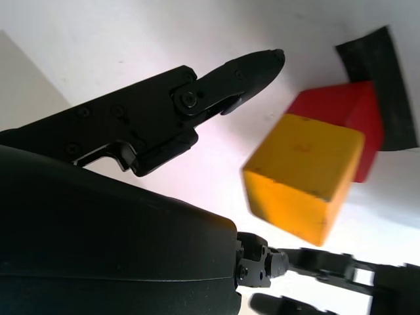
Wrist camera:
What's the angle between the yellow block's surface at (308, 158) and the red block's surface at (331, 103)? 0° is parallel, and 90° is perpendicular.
20 degrees.
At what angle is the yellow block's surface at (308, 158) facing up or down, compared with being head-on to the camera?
41 degrees up.
